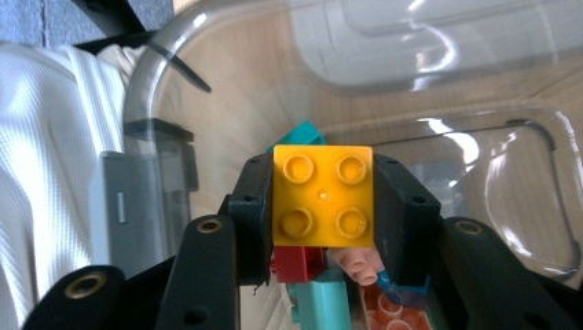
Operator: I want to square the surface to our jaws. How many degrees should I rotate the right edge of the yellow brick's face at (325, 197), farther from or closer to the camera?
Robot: Turn it 2 deg farther from the camera
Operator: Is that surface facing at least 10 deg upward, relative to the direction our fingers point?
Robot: Yes
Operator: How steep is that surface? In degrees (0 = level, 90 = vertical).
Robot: 4 deg
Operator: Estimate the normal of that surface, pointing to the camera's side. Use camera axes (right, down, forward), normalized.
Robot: (-0.03, -0.06, -1.00)
